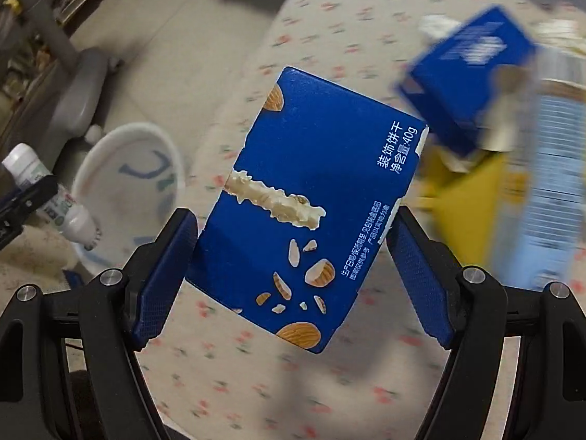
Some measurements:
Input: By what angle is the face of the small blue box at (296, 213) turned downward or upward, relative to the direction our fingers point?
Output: 28 deg upward
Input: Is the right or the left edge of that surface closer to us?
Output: The right edge
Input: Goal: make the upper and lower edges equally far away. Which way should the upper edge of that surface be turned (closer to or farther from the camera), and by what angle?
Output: Turn it 2 deg farther from the camera
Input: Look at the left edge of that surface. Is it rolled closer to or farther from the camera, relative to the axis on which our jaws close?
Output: Farther from the camera
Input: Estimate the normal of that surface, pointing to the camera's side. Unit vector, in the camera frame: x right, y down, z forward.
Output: x=-0.16, y=0.05, z=-0.99
